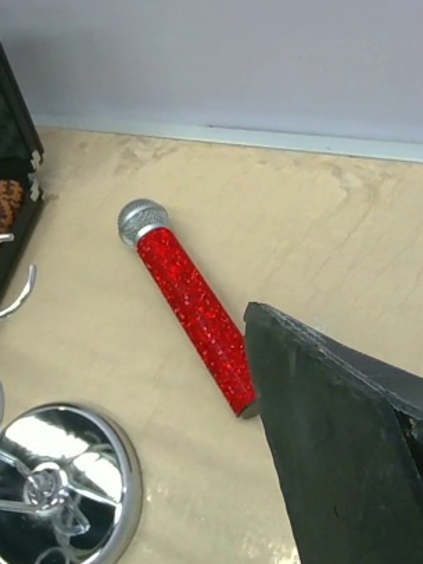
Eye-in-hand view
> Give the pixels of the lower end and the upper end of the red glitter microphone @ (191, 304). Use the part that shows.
(258, 412) and (129, 202)
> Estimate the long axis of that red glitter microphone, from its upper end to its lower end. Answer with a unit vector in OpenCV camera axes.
(0.48, 0.74, -0.47)
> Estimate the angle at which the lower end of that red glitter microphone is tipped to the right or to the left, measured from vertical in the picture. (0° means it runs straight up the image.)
32 degrees right.
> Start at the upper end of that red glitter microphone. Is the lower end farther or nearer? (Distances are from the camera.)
Nearer.
